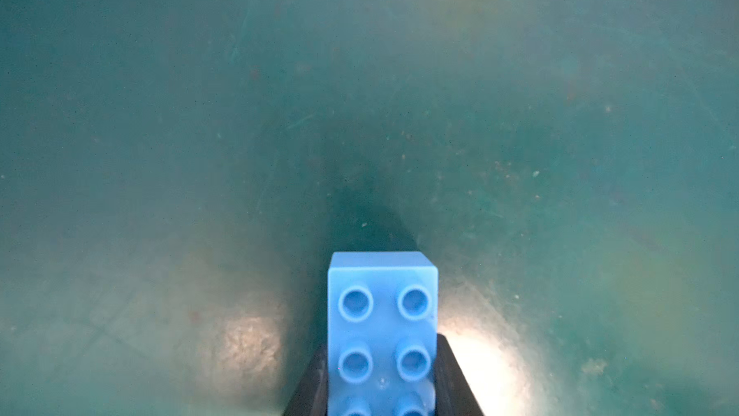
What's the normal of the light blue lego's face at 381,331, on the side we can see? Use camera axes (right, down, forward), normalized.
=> [0.04, 0.03, -1.00]
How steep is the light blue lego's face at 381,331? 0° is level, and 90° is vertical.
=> 5 deg
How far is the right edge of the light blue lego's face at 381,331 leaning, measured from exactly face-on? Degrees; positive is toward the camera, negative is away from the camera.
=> -5
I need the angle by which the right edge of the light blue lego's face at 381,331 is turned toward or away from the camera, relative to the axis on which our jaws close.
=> away by 3 deg
